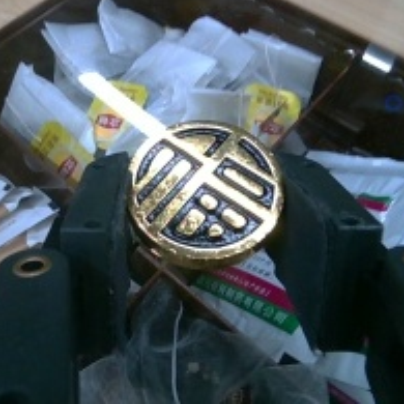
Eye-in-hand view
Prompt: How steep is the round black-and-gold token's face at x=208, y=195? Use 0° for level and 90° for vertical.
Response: 3°

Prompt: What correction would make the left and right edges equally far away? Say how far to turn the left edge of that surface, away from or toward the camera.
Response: turn it toward the camera by 1°

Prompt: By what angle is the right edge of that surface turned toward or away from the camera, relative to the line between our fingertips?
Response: toward by 6°

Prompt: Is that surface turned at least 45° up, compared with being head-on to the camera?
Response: no

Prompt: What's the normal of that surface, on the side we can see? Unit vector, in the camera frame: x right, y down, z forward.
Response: [-0.03, -0.45, -0.89]

